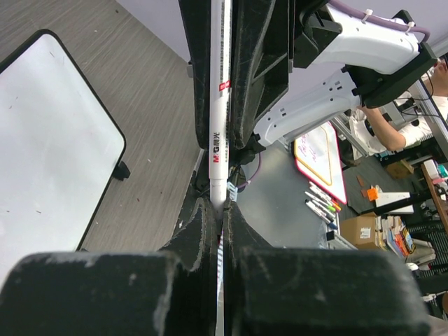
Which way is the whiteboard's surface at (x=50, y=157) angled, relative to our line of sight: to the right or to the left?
To the right
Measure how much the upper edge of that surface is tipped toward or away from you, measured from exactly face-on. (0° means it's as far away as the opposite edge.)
Away from me by 3 deg
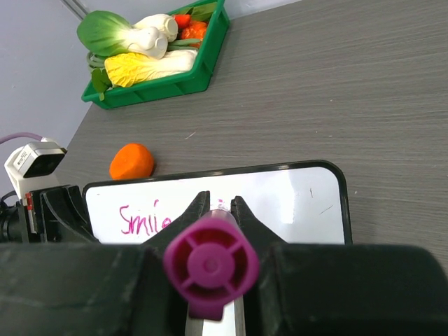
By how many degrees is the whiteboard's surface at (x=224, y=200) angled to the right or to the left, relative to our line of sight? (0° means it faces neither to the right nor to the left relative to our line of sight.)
To the left by 26 deg
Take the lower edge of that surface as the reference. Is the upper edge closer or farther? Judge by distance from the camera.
Closer
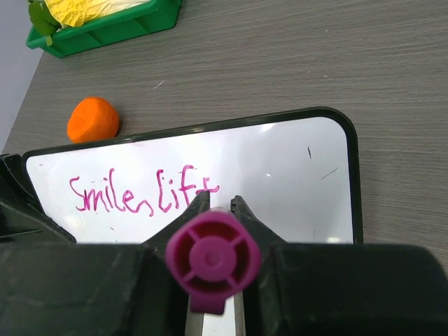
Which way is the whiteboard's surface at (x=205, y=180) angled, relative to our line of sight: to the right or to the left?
To the left
